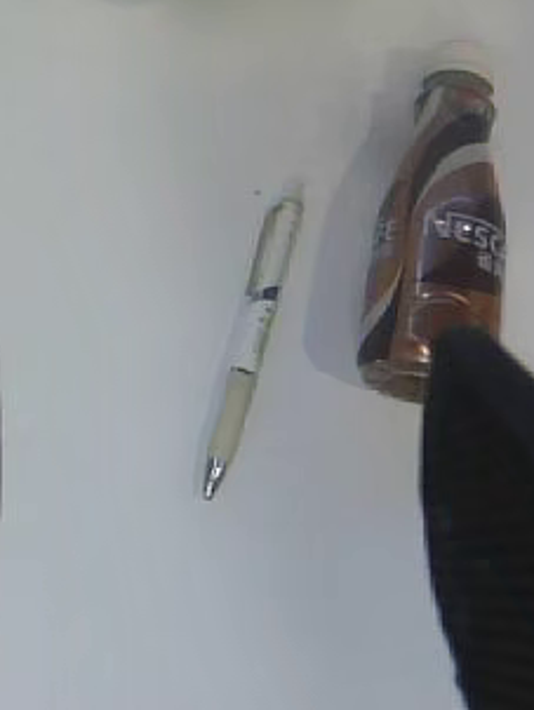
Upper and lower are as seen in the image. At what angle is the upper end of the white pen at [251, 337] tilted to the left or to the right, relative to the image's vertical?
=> To the right by 14 deg.
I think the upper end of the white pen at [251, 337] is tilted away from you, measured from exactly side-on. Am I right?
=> Yes.
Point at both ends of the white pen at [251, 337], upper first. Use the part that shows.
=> [291, 184] and [210, 500]
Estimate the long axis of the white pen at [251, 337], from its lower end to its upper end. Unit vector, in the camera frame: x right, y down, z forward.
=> x=0.25, y=-0.94, z=0.25
